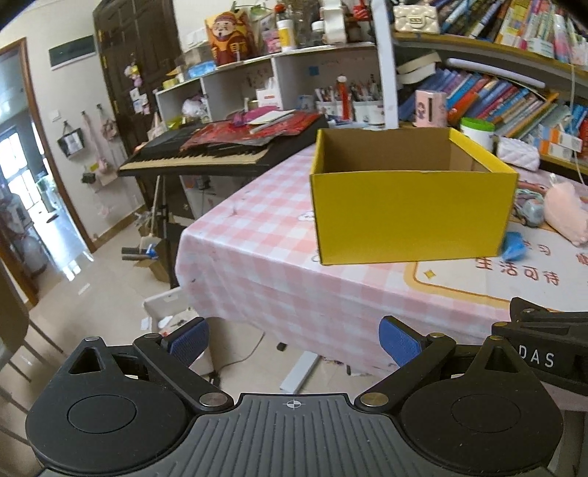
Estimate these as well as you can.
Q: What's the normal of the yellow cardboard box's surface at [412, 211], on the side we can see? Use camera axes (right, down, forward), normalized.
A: [-0.12, 0.58, -0.80]
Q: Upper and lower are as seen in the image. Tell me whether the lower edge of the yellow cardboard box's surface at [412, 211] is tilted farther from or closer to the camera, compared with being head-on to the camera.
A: farther from the camera
